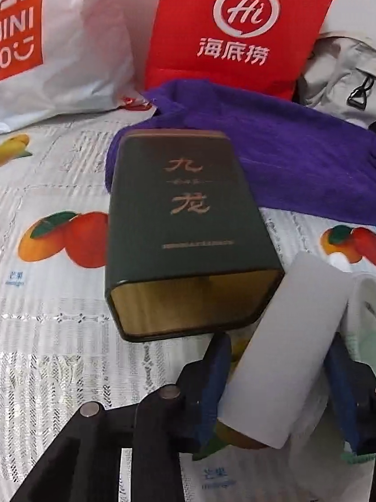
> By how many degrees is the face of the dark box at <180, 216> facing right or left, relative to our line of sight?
Right by 5°
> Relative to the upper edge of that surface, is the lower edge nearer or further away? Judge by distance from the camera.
Nearer
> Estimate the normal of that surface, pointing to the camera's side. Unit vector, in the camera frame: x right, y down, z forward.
(0.07, -0.61, -0.79)
